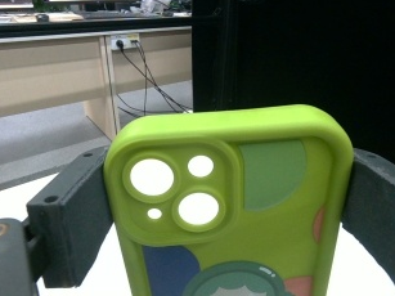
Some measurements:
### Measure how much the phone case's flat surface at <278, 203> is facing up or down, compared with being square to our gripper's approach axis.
1 degree down

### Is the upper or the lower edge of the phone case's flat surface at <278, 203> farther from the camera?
Lower

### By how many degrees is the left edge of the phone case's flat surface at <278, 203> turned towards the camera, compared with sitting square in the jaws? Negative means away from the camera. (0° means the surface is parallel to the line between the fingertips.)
3

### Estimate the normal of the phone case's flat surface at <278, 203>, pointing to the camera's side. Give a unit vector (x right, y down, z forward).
x=0.04, y=0.33, z=-0.94

